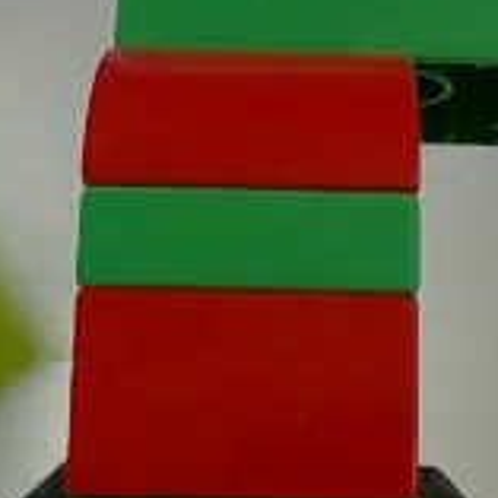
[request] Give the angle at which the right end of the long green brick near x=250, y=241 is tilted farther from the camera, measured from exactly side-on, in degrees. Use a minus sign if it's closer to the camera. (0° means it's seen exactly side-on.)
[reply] 3
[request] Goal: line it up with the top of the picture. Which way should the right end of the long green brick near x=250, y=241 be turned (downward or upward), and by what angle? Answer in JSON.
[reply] {"turn": "up", "degrees": 2}
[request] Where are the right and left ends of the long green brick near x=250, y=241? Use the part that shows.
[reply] x=419, y=248 and x=78, y=234
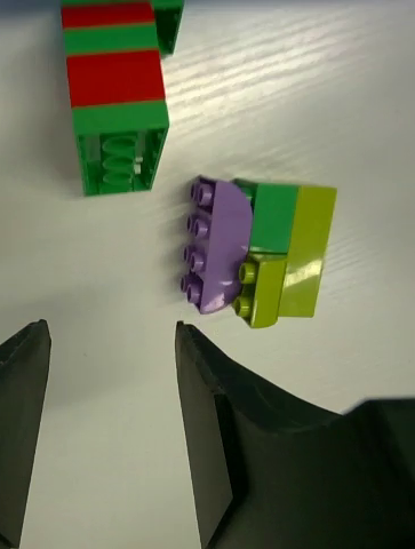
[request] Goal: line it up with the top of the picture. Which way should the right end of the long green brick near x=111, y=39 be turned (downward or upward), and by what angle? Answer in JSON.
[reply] {"turn": "down", "degrees": 3}
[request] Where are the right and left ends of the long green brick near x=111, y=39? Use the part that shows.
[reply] x=158, y=37 and x=64, y=42
